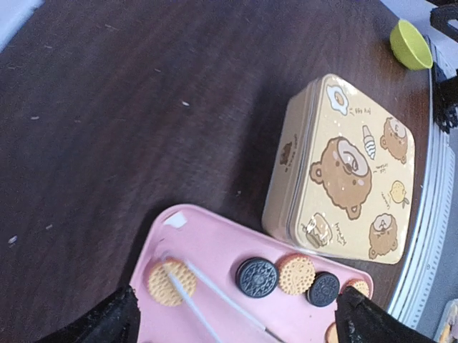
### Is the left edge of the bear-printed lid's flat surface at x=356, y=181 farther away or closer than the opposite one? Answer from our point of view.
Closer.

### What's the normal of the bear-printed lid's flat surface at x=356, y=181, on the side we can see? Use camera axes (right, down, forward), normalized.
[0.30, -0.11, -0.95]

